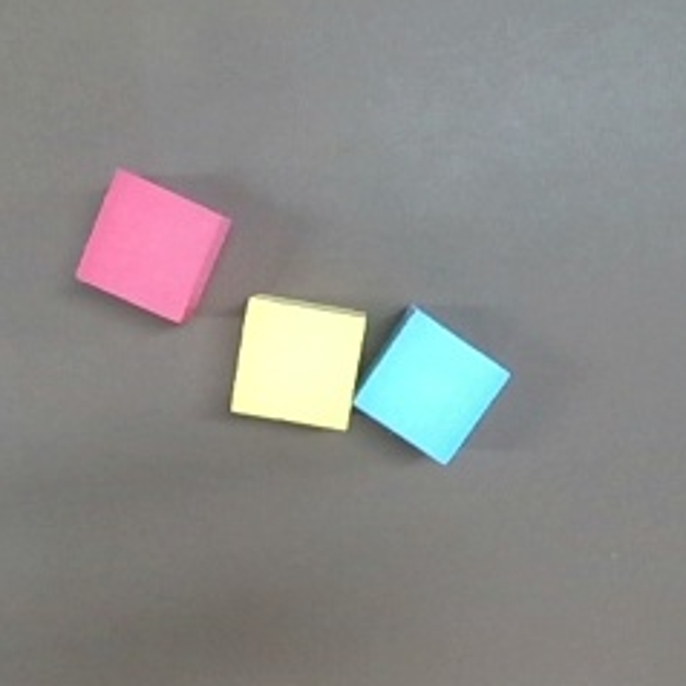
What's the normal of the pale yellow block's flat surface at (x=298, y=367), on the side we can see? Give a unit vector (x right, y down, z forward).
[-0.04, 0.09, -1.00]
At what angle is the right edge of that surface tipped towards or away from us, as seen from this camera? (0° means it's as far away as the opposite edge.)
4° towards
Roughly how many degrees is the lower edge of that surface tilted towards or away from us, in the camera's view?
6° away
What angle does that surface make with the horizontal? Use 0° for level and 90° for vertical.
0°
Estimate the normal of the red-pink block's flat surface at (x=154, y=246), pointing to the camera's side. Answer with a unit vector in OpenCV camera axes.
[-0.02, 0.09, -1.00]
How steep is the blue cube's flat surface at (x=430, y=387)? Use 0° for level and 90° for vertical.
0°
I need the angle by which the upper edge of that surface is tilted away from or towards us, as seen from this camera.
7° towards
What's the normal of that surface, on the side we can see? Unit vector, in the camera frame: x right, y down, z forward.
[-0.03, 0.08, -1.00]
